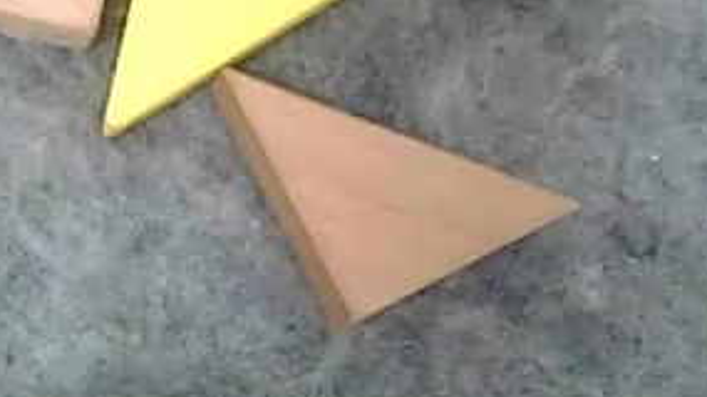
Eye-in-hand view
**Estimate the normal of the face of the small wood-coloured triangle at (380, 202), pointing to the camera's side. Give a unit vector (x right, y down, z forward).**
(0.37, -0.17, -0.91)

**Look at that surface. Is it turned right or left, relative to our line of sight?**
Right

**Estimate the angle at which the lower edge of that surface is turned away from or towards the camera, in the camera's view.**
Towards the camera by 11 deg

